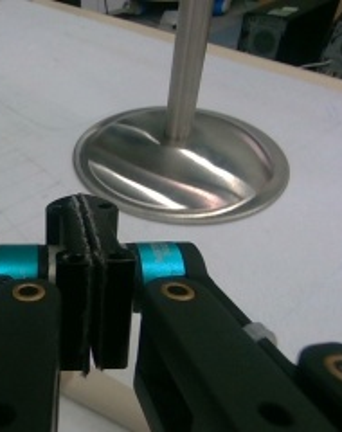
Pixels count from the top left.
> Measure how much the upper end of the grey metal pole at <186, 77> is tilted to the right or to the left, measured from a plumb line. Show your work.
Ends: upper <198, 0>; lower <175, 145>
Axis, lower to upper (right, down, forward): (0.12, -0.72, -0.68)
Up: (0.12, -0.75, -0.65)
Result: 0°
